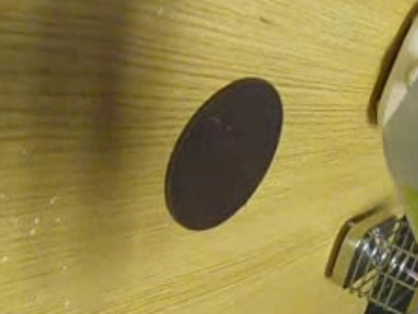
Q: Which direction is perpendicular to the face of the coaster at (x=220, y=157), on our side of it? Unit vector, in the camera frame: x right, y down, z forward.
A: (0.70, 0.41, -0.58)
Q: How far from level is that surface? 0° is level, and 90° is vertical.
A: 1°
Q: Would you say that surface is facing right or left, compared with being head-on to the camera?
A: right
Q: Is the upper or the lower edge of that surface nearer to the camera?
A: the upper edge
